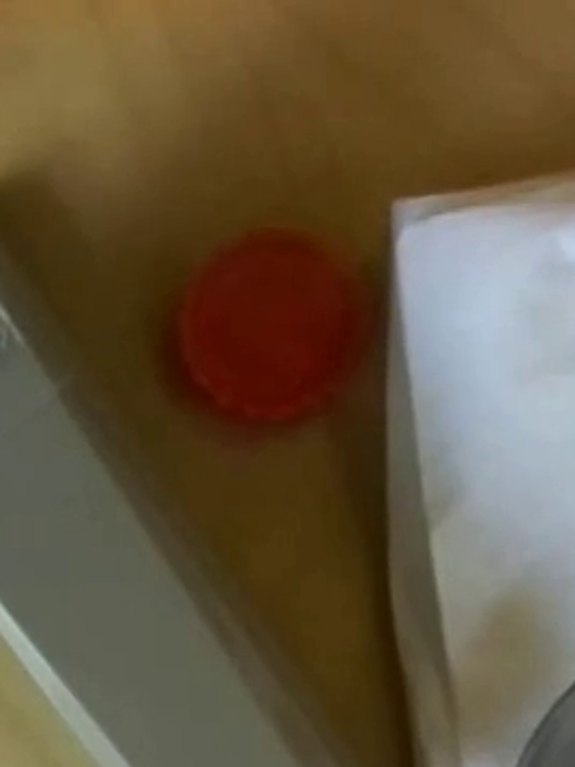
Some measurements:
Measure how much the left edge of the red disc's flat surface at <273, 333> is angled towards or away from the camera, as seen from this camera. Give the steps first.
Normal (right, down, forward): [0.05, -0.10, -0.99]
Result: towards by 2 degrees
